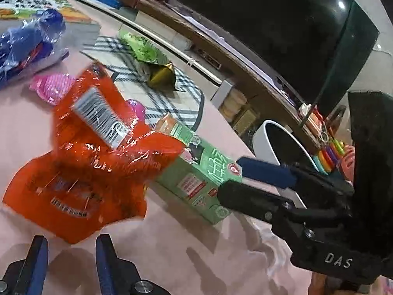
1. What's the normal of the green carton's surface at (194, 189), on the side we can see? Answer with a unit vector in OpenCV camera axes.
[-0.14, 0.46, -0.88]
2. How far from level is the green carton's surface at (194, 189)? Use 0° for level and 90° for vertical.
86°
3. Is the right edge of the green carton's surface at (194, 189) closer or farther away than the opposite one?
Closer
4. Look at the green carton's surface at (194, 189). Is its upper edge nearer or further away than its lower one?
Nearer
